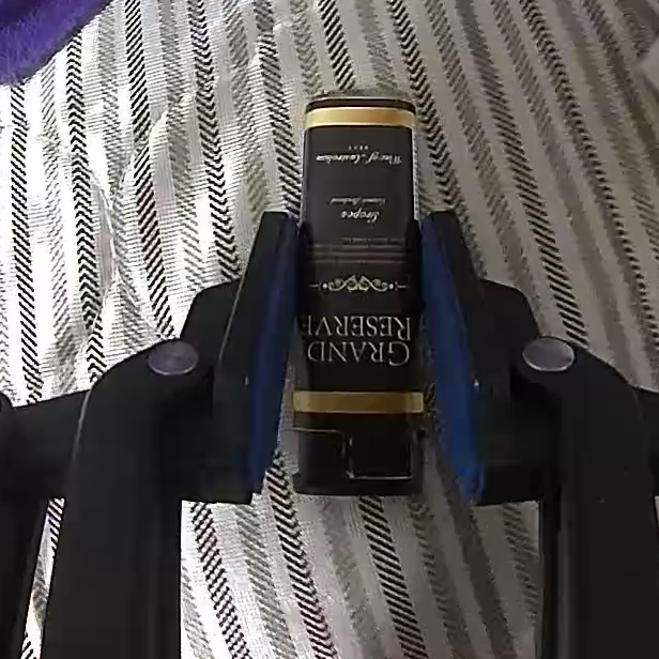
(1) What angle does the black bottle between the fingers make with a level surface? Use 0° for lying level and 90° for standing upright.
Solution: 1 degree
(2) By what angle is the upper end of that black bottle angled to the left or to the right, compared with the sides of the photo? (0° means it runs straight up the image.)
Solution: 0 degrees
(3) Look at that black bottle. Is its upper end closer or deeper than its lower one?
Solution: deeper
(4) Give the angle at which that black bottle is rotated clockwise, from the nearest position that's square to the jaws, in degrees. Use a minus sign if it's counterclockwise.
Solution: 0
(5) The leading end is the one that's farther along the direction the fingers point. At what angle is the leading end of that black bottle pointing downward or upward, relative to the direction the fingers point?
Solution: upward by 46 degrees
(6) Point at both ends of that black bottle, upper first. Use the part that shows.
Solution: (357, 96) and (358, 495)
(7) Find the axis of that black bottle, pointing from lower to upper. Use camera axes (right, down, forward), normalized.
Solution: [0.01, -1.00, 0.09]
